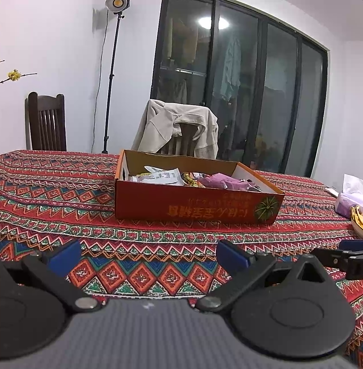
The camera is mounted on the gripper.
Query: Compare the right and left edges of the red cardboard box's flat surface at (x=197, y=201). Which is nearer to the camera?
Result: Left.
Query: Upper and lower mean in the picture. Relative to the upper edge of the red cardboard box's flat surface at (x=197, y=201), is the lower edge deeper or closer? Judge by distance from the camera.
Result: Deeper.
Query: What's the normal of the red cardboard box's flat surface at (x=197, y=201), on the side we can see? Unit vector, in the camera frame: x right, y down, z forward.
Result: [0.20, 0.42, -0.88]
